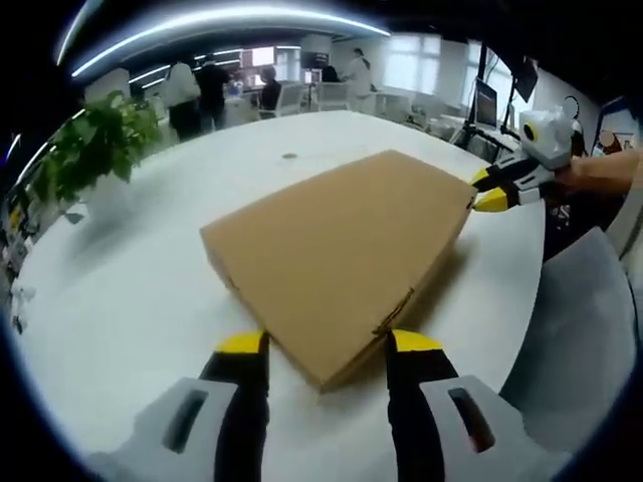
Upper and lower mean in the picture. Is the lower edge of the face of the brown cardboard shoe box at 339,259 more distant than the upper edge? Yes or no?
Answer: no
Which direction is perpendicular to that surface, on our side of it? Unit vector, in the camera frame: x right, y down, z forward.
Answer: [0.02, -0.71, -0.71]
